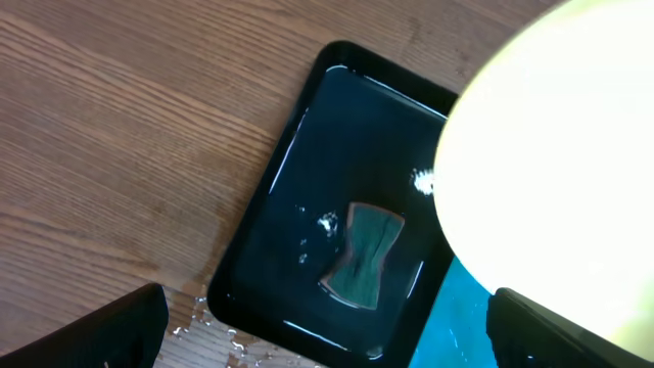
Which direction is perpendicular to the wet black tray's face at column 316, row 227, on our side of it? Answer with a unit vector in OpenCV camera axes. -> (0.07, -0.05, -1.00)
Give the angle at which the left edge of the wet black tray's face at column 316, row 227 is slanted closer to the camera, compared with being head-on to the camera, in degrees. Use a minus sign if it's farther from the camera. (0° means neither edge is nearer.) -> 2
